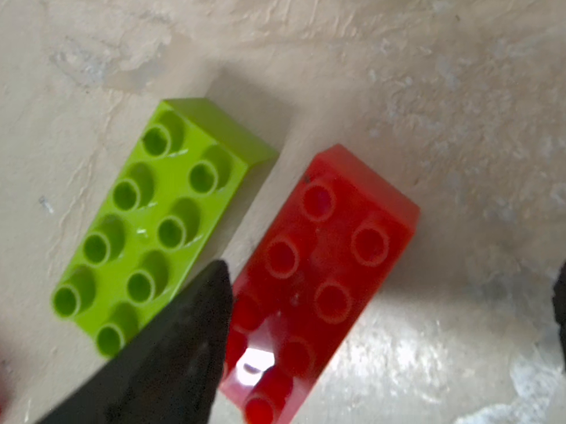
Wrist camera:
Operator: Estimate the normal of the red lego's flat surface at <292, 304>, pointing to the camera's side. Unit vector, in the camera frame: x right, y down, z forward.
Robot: x=-0.43, y=0.21, z=-0.88
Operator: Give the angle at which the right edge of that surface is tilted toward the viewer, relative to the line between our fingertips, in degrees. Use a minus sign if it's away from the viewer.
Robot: 11
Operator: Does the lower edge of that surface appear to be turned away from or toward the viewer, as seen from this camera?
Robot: away
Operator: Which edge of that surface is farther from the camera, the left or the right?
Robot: left
